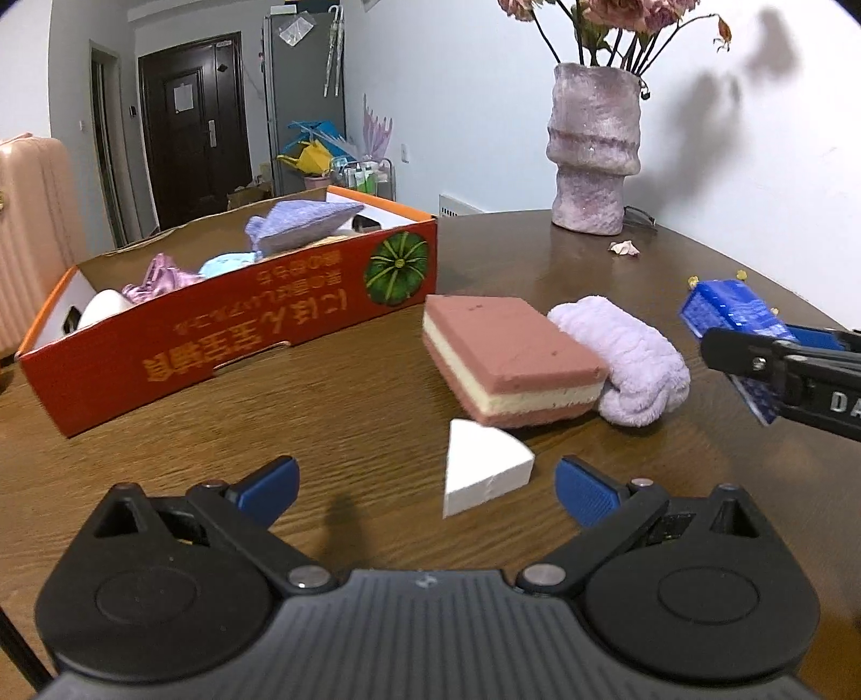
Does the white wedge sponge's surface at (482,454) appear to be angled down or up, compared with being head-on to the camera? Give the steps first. Normal (right, down, forward): x=-0.03, y=-0.84, z=-0.54
Result: up
